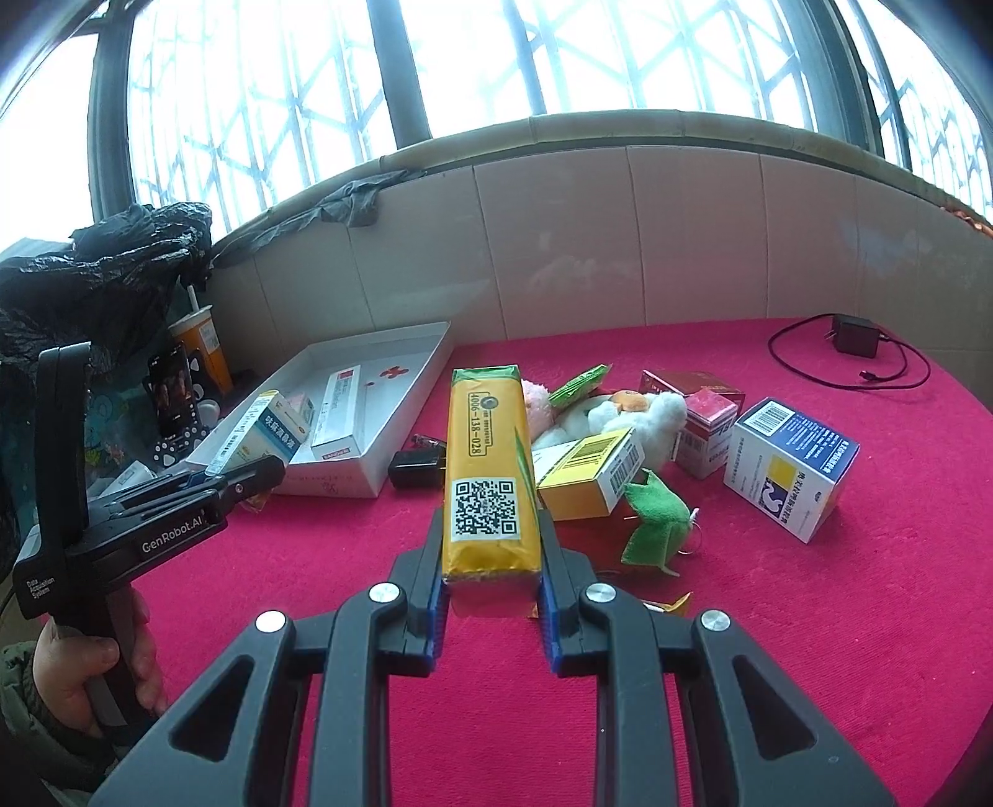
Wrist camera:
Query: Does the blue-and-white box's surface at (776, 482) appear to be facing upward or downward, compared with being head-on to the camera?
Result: down
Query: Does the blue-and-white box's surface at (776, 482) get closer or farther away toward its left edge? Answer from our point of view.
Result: farther away
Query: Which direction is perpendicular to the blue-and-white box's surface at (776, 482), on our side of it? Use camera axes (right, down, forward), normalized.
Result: [-0.90, 0.34, -0.27]
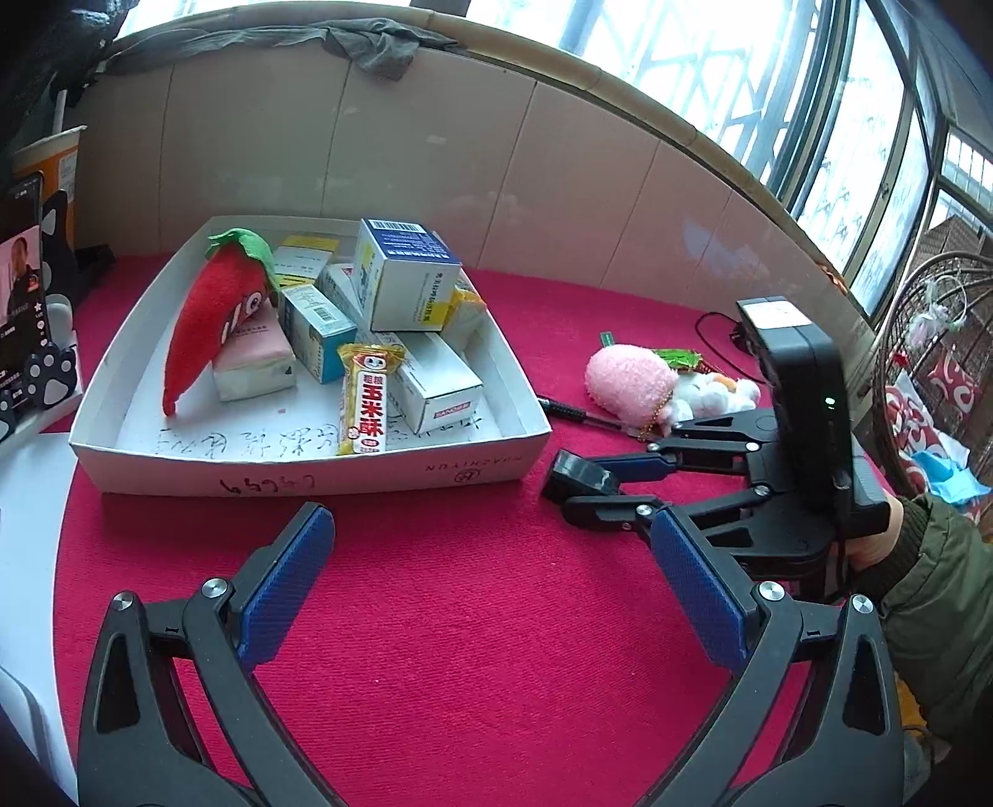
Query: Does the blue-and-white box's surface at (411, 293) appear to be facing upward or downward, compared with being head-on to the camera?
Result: down
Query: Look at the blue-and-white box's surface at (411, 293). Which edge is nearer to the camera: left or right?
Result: left
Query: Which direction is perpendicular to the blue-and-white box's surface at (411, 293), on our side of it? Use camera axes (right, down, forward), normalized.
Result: [0.45, 0.69, -0.57]
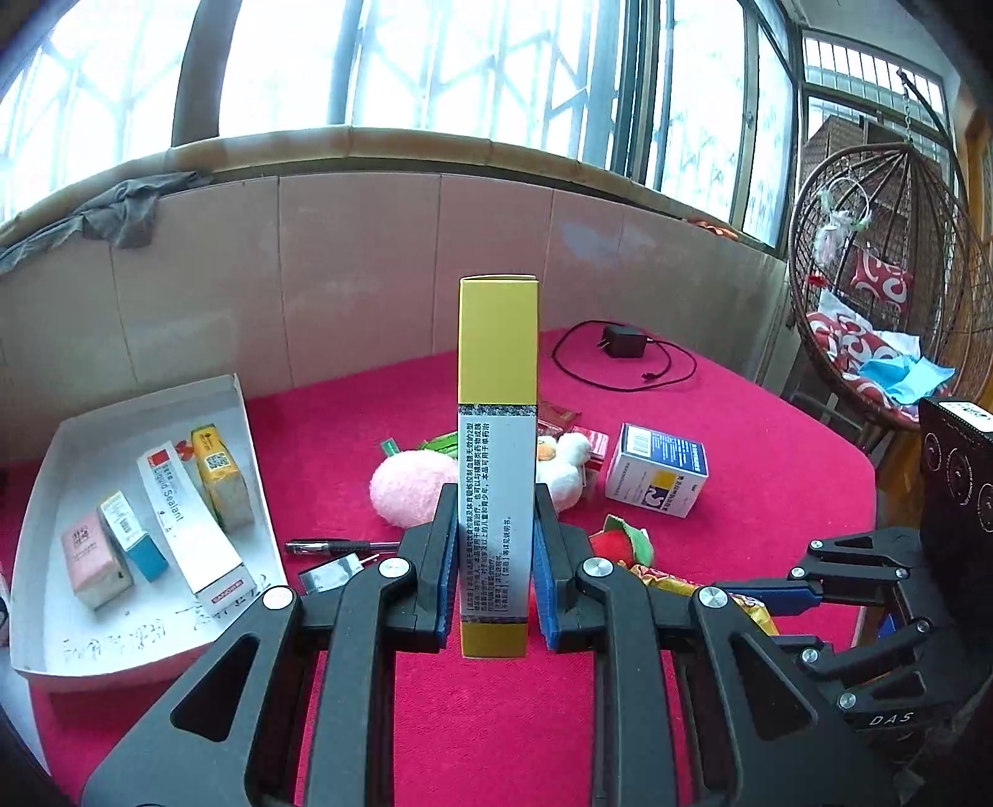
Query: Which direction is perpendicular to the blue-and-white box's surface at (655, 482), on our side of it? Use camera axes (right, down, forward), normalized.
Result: [-0.35, 0.45, -0.82]
